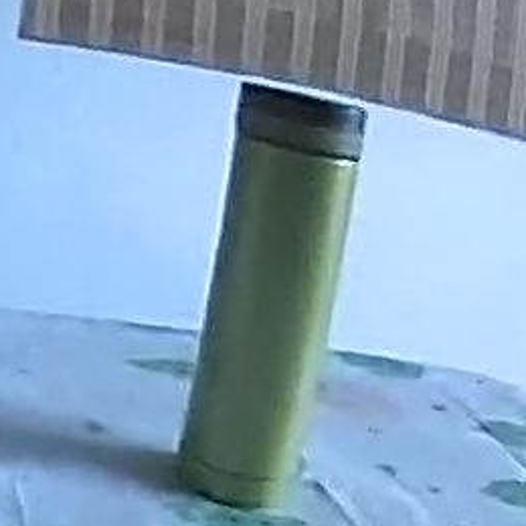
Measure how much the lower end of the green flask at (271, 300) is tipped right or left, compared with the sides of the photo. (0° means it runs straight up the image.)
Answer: 9° left
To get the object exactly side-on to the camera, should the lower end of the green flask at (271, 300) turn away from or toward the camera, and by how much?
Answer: turn it 10° toward the camera
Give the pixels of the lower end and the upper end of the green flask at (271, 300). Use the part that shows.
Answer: (232, 508) and (297, 91)
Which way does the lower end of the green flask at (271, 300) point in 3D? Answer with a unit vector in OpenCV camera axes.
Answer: (-0.17, 0.97, 0.15)
